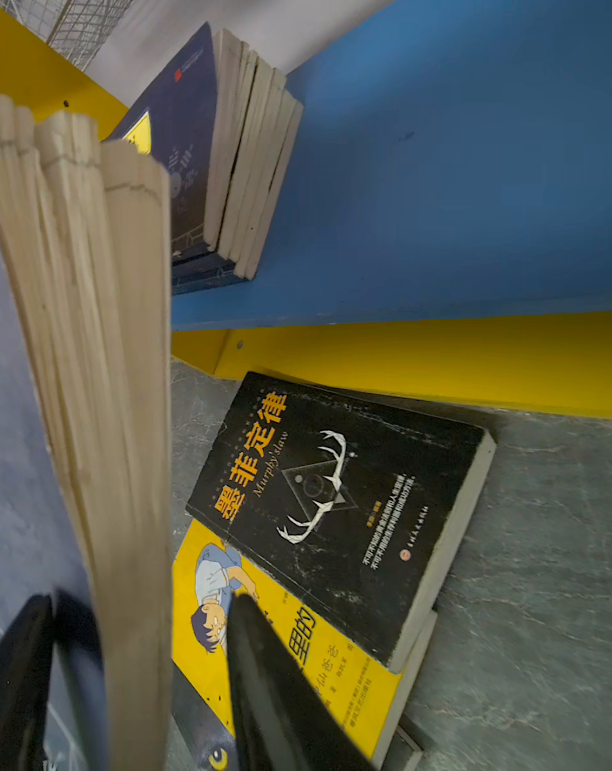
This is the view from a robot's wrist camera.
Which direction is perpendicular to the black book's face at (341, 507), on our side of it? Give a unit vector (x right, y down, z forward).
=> x=-0.53, y=-0.44, z=-0.73
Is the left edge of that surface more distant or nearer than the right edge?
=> More distant.
